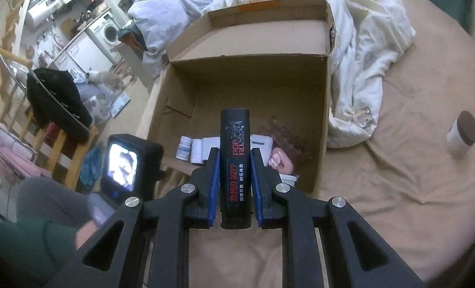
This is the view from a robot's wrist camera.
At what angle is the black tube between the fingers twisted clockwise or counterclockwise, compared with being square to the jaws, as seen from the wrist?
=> counterclockwise by 1 deg
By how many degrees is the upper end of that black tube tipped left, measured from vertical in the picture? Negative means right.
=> 0
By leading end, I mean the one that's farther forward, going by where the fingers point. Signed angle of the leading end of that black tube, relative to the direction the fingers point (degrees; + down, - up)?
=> -57
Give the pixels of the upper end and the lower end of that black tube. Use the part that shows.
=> column 235, row 108 and column 236, row 228
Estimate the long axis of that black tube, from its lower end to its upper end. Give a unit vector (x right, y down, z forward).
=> (-0.01, -0.99, 0.11)
